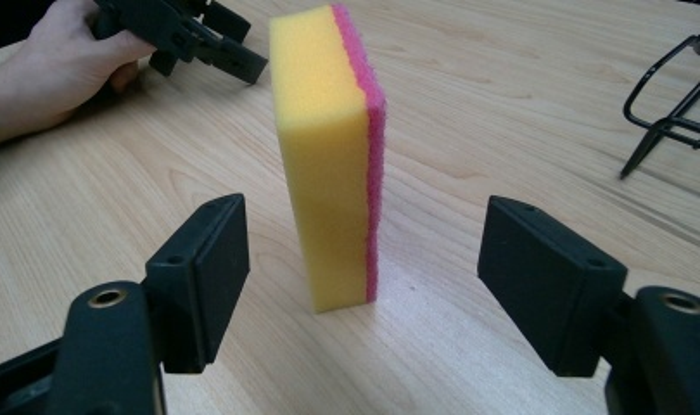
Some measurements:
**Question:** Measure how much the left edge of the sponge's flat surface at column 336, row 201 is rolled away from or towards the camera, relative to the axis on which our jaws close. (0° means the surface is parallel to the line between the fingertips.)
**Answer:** Towards the camera by 9 degrees.

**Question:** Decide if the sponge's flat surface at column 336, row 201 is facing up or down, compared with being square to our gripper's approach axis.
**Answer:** Down.

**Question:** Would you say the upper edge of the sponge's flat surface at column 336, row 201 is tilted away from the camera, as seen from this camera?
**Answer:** No.

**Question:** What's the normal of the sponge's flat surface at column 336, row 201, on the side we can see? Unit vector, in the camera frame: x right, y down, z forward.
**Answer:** (0.18, 0.74, -0.65)

